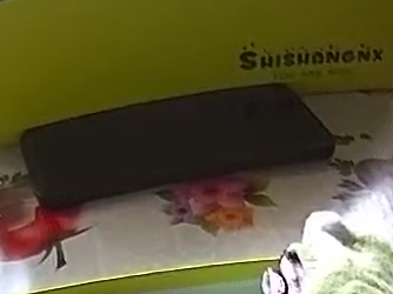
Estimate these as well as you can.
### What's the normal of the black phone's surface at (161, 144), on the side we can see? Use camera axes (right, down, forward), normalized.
(-0.04, -0.82, -0.57)

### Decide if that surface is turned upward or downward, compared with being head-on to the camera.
Up

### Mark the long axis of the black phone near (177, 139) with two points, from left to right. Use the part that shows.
(29, 176) and (328, 114)

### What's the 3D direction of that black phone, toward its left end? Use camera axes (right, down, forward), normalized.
(-0.94, 0.22, -0.26)

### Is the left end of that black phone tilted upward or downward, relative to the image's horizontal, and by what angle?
12° down

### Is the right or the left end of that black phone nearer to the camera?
Left

